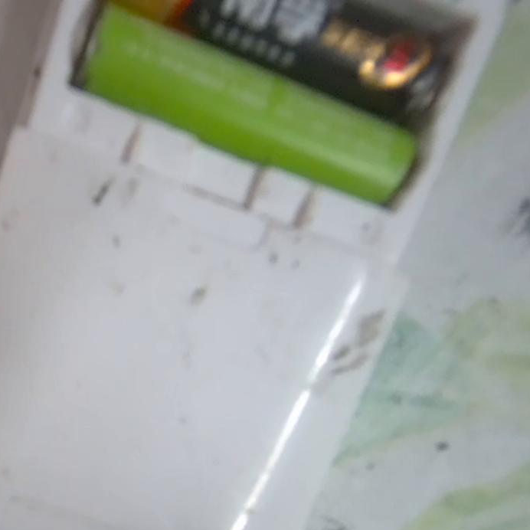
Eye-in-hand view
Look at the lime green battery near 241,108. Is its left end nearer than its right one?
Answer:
Yes.
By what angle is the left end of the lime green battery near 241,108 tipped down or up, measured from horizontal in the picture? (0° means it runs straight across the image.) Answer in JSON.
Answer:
{"direction": "up", "degrees": 23}
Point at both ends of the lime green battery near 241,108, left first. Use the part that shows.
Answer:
89,44 and 405,177
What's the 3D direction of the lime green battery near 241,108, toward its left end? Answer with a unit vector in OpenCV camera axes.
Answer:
[-0.86, -0.40, -0.32]
